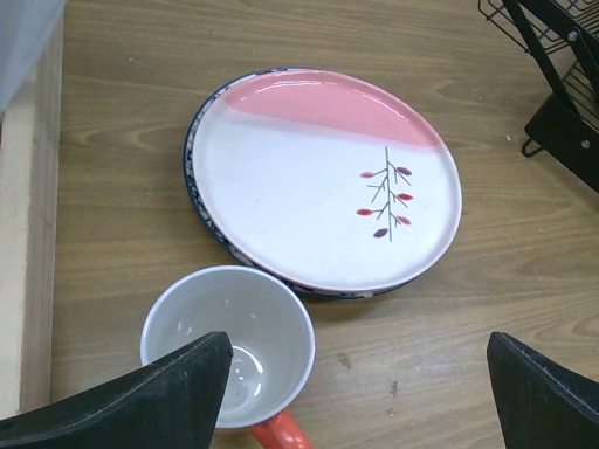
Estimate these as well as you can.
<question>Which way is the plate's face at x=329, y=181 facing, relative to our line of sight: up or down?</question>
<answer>up</answer>
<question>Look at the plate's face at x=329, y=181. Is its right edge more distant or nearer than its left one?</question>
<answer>more distant</answer>
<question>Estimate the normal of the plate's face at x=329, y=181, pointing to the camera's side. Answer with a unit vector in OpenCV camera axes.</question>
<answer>(0.17, -0.54, -0.82)</answer>
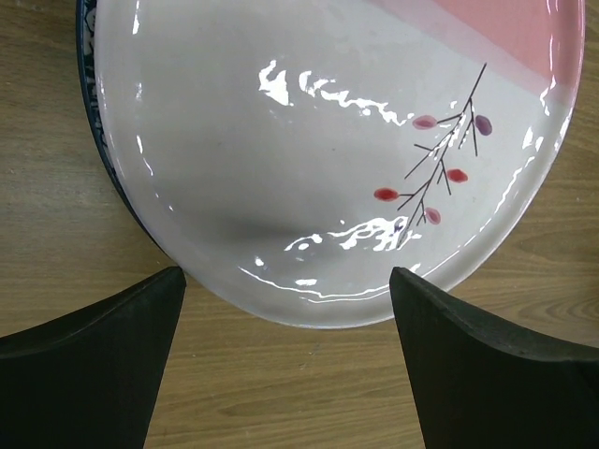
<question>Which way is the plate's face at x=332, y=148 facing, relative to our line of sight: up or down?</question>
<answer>down</answer>
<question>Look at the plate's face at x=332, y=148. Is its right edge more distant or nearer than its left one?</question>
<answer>more distant</answer>
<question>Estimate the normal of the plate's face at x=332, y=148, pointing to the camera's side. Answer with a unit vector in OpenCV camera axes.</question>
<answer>(0.32, 0.34, -0.88)</answer>
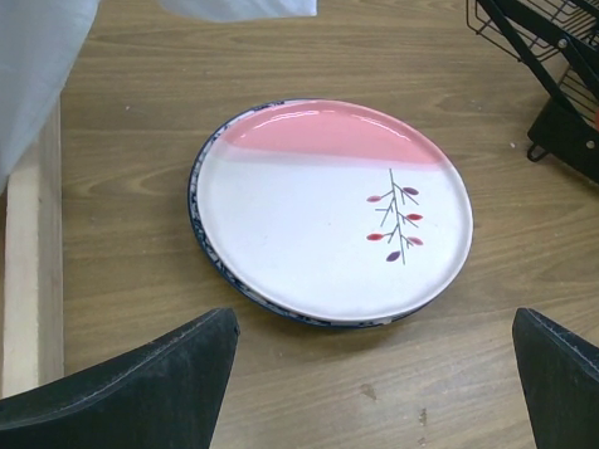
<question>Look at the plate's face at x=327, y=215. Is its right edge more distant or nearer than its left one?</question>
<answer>more distant</answer>
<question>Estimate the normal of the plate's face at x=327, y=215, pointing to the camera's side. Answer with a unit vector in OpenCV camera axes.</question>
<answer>(0.12, -0.59, -0.80)</answer>
